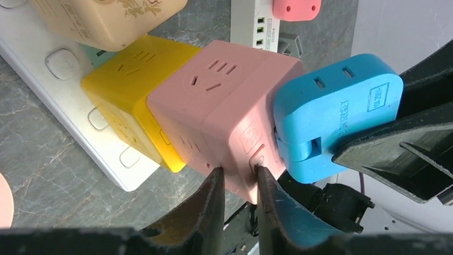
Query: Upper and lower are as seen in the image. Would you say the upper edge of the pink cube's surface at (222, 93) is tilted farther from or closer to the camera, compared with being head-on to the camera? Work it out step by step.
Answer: Normal (right, down, forward): x=-0.29, y=-0.64, z=-0.71
Result: farther from the camera
